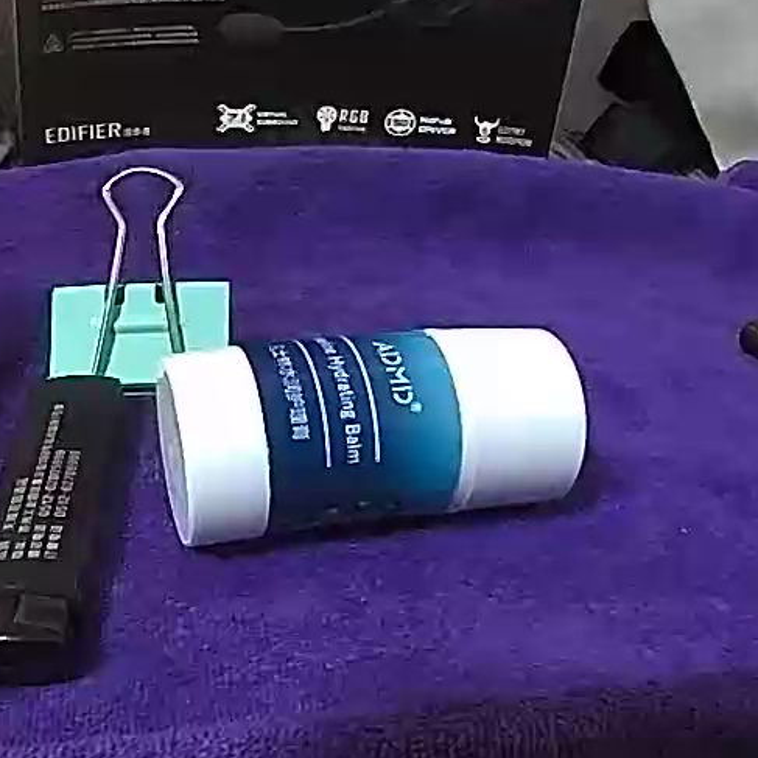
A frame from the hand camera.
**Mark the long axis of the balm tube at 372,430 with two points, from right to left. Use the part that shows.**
585,420 and 161,453

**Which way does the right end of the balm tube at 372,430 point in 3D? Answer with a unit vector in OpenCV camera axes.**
x=0.94, y=-0.06, z=0.33

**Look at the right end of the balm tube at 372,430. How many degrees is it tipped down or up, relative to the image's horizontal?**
4° up

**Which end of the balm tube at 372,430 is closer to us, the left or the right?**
left

